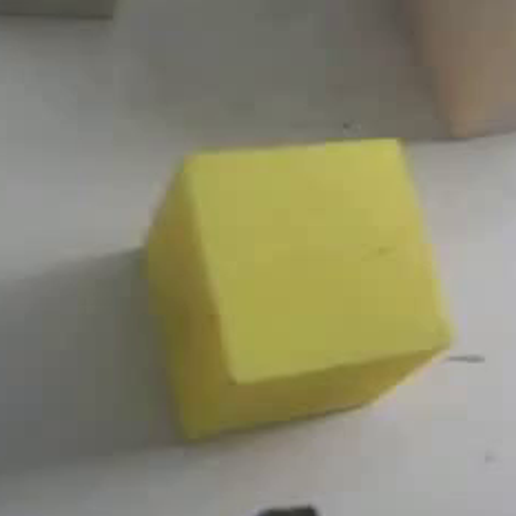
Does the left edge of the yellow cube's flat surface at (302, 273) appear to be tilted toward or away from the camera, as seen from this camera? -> toward
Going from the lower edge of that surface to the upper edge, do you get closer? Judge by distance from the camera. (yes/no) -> no
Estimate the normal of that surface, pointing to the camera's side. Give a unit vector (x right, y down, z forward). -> x=0.24, y=-0.37, z=-0.90
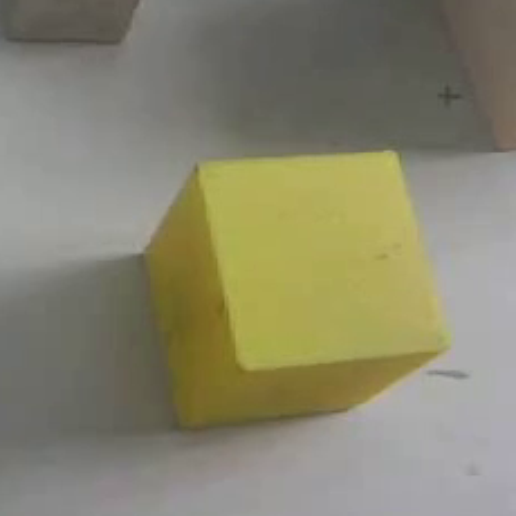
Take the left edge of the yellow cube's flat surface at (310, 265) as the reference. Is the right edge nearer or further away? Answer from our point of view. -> further away
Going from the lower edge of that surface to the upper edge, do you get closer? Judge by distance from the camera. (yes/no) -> no
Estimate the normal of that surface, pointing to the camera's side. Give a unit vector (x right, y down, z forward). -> x=0.31, y=-0.39, z=-0.87
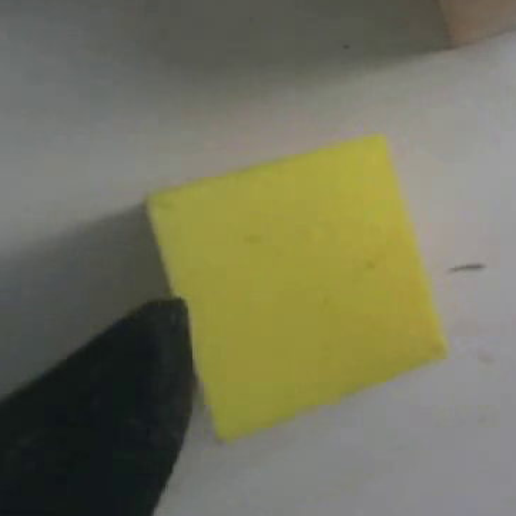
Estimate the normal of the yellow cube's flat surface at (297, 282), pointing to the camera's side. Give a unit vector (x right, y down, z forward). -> x=0.09, y=0.05, z=-0.99
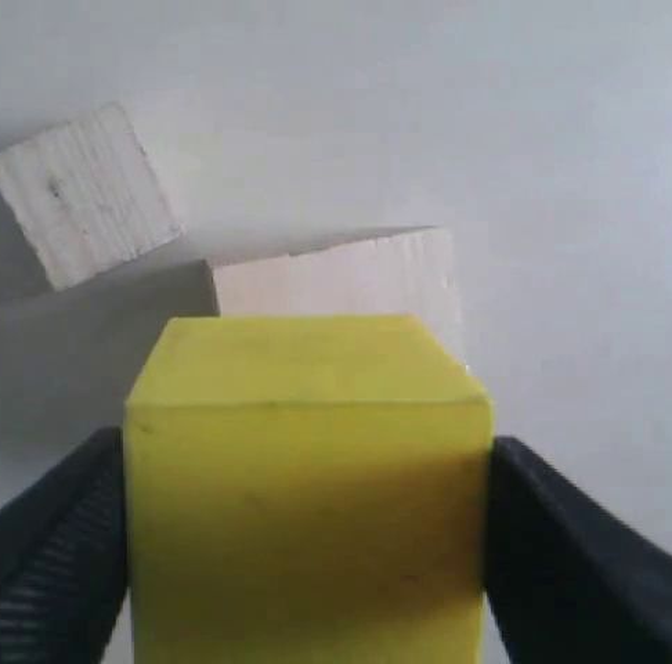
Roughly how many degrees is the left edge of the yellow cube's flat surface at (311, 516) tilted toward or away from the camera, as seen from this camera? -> toward by 5 deg
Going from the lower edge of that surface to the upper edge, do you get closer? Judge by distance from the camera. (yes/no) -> yes
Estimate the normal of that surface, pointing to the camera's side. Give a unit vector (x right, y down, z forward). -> x=0.11, y=0.22, z=-0.97
